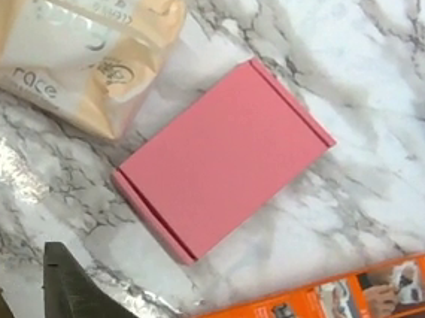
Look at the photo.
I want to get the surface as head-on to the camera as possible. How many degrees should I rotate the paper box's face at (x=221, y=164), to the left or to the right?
Turn it left by 15 degrees
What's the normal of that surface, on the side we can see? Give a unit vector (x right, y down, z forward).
(0.24, -0.19, -0.95)
